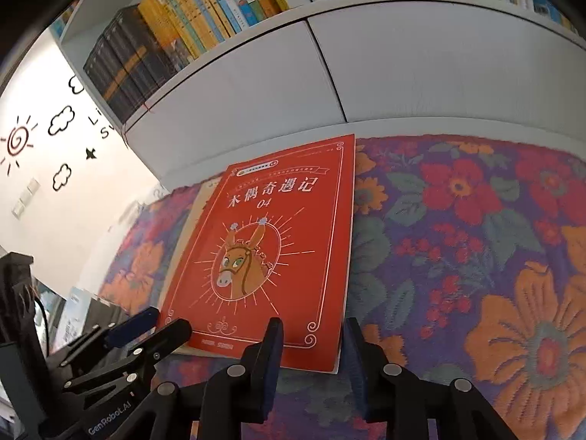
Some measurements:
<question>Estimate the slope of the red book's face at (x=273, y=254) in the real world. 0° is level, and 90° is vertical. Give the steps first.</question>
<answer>Normal (right, down, forward): [-0.40, -0.62, -0.68]
Up: [-0.39, -0.65, -0.65]
Result: 2°</answer>
